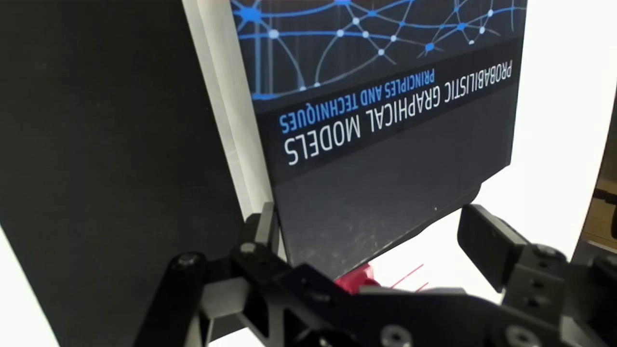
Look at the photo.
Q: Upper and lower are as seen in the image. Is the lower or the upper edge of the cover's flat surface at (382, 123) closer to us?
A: upper
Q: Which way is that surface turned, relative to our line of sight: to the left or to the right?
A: right
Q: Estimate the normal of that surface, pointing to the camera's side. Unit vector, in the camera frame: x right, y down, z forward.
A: (0.57, 0.25, -0.78)
